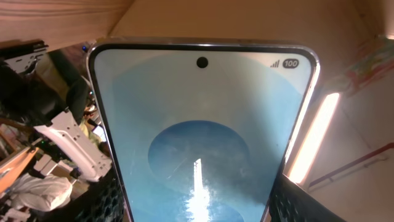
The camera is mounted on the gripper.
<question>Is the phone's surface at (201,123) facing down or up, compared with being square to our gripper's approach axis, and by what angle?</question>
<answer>down by 2°</answer>
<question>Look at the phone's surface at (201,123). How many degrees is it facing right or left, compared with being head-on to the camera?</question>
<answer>0°</answer>
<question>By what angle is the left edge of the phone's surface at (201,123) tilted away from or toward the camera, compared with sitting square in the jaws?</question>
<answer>away from the camera by 1°</answer>
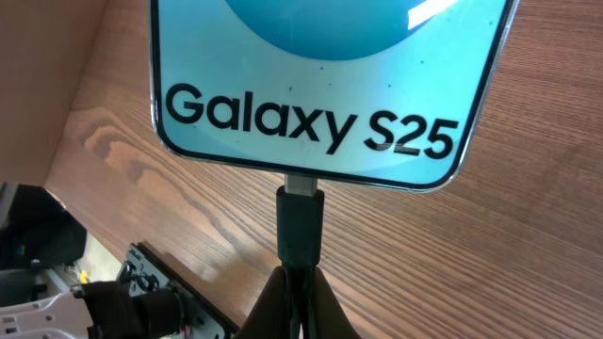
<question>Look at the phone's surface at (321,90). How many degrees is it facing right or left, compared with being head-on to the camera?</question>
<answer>0°</answer>
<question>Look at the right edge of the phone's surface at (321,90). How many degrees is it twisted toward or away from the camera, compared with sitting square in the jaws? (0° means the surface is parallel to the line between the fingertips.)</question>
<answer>toward the camera by 4°</answer>
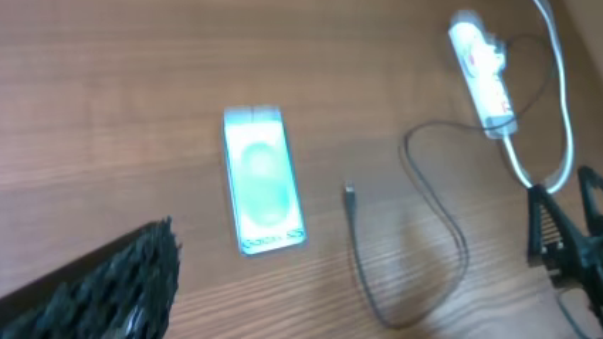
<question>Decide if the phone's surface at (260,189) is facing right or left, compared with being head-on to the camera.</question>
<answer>right</answer>
